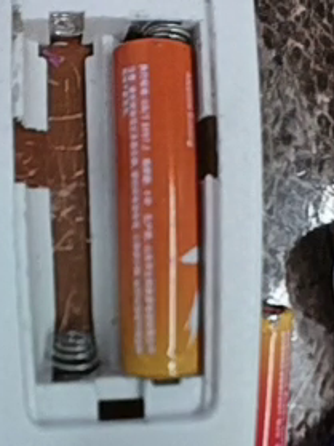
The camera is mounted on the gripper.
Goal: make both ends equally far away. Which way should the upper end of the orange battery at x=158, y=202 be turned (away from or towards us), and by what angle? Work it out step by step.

Ends: upper x=154, y=24; lower x=159, y=379
Axis, lower to upper (right, down, forward): (-0.01, -1.00, 0.03)
Result: turn it towards us by 4°

